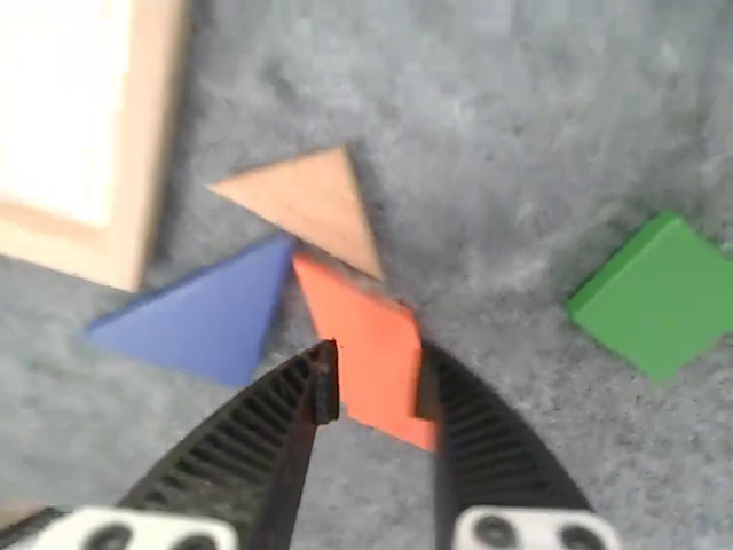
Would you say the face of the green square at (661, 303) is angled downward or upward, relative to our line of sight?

Down

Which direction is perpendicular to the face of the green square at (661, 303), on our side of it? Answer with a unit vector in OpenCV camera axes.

[-0.02, 0.39, -0.92]

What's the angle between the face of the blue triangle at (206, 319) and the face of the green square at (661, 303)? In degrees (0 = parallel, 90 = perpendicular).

2 degrees

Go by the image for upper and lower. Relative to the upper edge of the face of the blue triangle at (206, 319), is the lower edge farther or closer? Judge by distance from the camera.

Farther

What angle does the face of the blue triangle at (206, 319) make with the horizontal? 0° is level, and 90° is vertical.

0 degrees

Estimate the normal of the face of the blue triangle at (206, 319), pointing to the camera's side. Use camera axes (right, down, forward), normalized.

[0.00, 0.42, -0.91]

